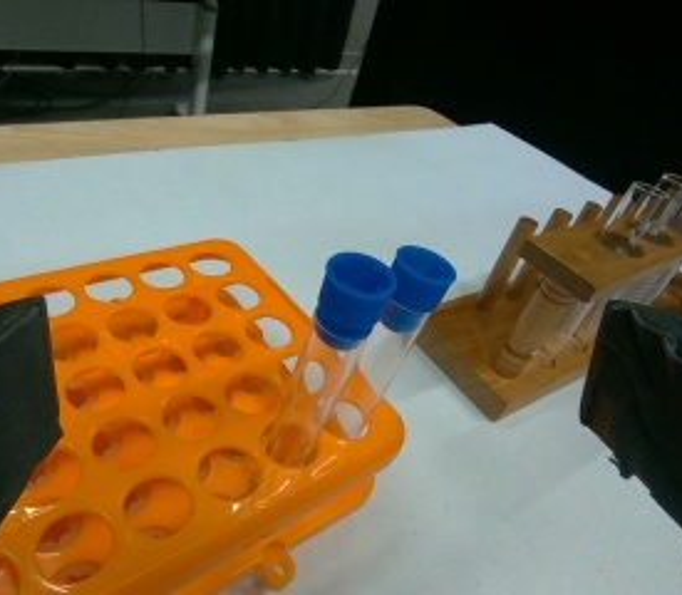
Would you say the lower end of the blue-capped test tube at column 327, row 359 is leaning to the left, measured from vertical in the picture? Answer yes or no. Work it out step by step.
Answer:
Ends: lower column 284, row 466; upper column 369, row 256
Result: yes
